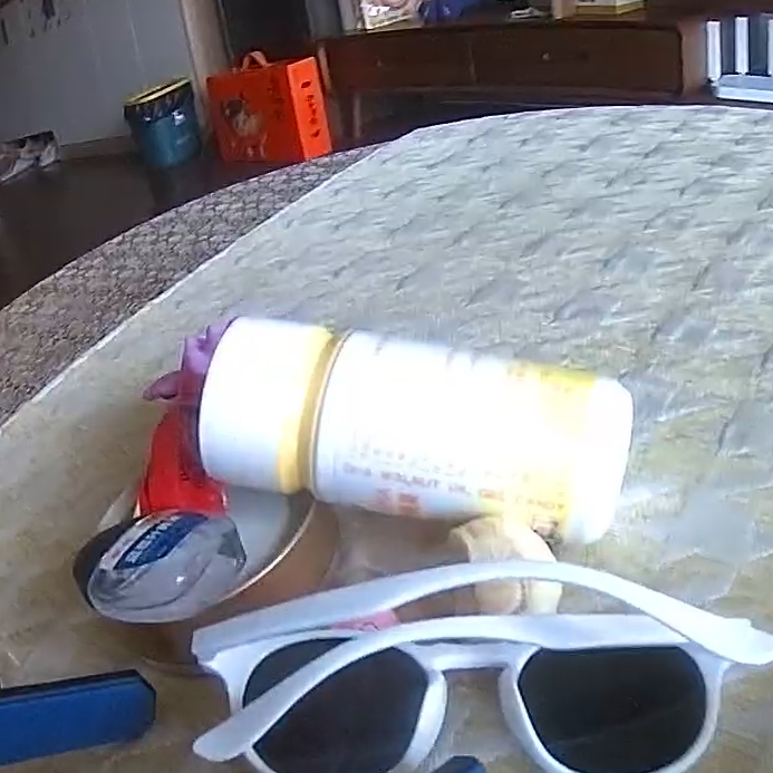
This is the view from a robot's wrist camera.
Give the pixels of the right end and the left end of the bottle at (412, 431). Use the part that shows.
(626, 467) and (201, 400)
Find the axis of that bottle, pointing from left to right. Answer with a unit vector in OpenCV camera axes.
x=0.97, y=0.16, z=-0.17
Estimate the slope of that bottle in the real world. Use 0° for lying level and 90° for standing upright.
17 deg
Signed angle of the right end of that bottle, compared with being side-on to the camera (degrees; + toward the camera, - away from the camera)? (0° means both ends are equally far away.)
8
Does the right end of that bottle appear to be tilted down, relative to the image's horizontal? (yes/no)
yes
